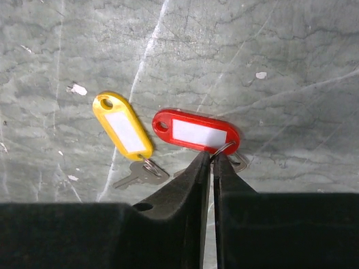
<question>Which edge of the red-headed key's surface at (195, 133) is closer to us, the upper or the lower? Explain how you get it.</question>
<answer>Normal (right, down, forward): x=-0.30, y=0.63, z=-0.72
Result: Upper.</answer>
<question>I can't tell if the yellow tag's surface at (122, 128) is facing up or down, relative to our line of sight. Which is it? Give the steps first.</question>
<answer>Normal (right, down, forward): x=-0.28, y=0.63, z=-0.73
Result: Down.</answer>
